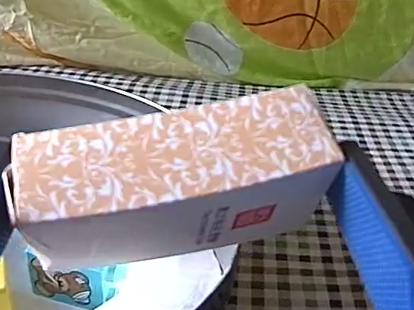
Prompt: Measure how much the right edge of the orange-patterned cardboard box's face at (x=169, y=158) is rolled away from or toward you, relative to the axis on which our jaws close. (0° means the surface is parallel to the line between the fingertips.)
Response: away from me by 1°

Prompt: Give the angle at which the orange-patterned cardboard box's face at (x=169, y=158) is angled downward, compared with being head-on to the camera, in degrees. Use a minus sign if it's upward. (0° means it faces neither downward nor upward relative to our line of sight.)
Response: -30

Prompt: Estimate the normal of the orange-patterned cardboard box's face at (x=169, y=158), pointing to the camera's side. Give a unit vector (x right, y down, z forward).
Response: (0.08, -0.51, -0.86)

